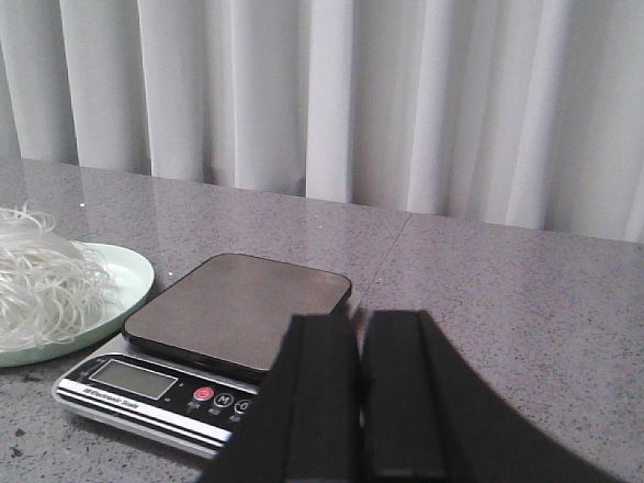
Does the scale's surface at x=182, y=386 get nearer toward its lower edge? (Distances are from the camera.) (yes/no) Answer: yes
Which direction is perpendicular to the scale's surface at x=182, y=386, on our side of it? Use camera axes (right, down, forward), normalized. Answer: x=-0.02, y=-0.87, z=-0.49
